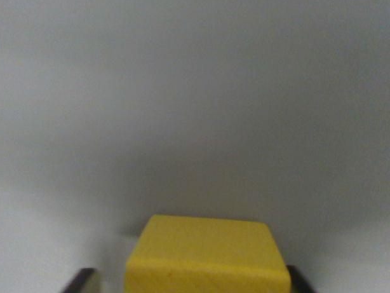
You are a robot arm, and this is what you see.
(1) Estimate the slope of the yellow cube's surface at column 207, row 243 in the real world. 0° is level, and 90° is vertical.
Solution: 90°
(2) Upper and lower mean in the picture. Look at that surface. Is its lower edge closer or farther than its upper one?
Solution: closer
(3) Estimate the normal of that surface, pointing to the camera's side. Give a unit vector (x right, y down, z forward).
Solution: (0.08, -0.99, -0.14)
